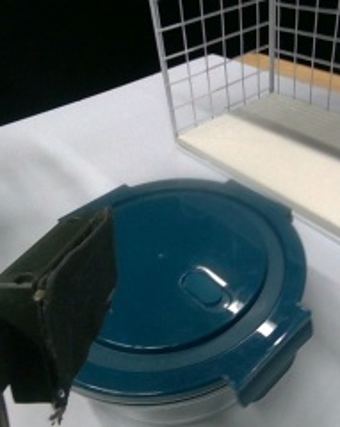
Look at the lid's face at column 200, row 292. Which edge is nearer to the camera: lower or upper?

the lower edge

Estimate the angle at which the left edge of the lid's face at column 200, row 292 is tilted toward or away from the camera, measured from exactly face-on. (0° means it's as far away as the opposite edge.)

7° away from the camera

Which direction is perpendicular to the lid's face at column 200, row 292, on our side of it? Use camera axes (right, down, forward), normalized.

(-0.14, -0.75, -0.65)

